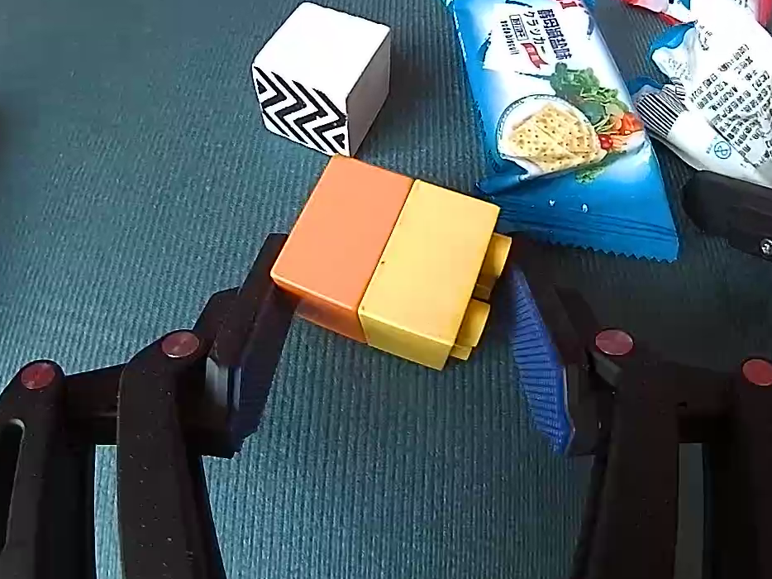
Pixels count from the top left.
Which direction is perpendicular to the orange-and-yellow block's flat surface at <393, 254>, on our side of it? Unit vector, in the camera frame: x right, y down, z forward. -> (-0.01, -0.29, -0.96)
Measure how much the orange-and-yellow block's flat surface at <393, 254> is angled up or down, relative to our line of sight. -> 21° up
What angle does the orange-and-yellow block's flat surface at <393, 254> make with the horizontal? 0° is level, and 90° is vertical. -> 3°
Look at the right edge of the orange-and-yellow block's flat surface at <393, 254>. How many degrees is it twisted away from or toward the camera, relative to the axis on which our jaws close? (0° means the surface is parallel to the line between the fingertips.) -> 0°
